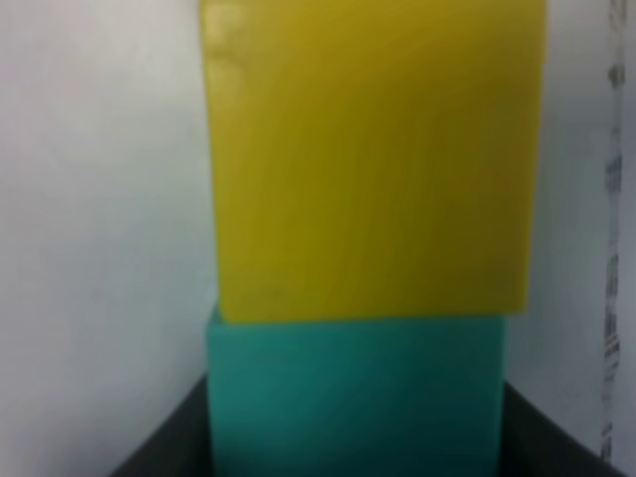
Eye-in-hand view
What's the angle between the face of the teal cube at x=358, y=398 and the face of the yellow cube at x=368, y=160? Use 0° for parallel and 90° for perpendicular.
1 degree
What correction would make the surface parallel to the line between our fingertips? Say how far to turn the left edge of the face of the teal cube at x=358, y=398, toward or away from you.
0 degrees
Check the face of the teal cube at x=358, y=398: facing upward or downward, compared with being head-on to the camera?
Down
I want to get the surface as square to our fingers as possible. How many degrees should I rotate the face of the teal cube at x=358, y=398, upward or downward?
Turn it down by 8 degrees
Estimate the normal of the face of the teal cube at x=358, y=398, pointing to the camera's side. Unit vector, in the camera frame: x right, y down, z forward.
[0.01, 0.25, -0.97]
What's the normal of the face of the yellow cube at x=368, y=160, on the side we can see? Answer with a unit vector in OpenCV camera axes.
[0.01, 0.25, -0.97]
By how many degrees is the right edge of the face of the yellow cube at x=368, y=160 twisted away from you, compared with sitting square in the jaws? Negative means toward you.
0
